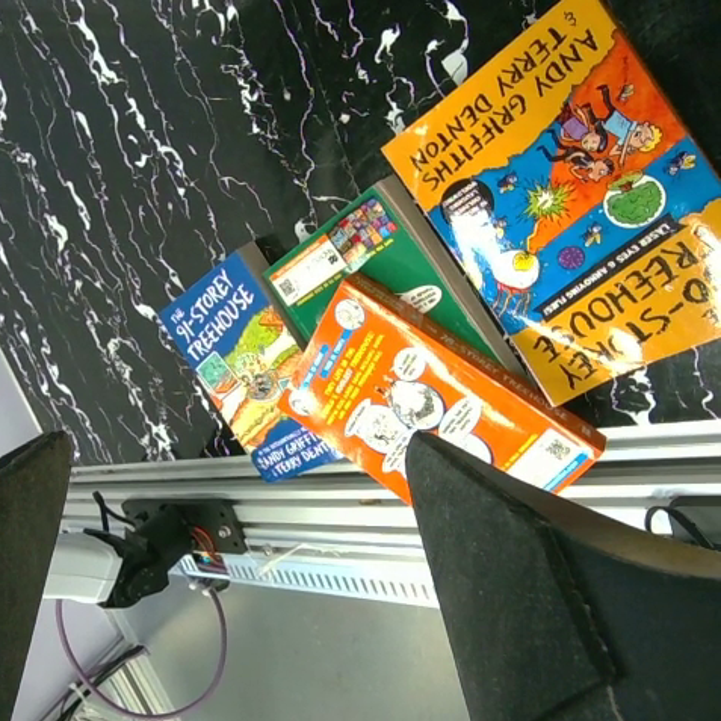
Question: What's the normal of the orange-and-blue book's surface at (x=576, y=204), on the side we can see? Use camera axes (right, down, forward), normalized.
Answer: x=-0.39, y=0.38, z=-0.84

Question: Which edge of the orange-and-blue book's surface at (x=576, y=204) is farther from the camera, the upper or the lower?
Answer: The lower edge

